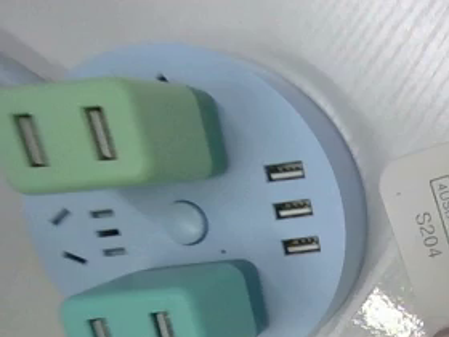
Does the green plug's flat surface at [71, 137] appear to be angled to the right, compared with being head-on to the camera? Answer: nope
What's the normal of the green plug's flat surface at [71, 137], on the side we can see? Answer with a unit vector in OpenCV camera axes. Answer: [-0.40, 0.06, -0.92]
